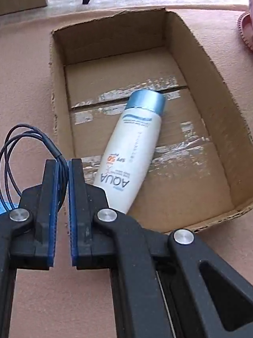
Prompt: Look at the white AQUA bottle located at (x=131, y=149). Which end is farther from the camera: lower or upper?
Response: the upper end

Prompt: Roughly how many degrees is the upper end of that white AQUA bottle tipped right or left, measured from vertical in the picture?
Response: right by 21 degrees

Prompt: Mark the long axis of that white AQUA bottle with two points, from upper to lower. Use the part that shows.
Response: (x=151, y=89) and (x=107, y=207)

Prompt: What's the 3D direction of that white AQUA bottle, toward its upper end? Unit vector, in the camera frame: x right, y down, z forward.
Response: (0.33, -0.87, 0.36)

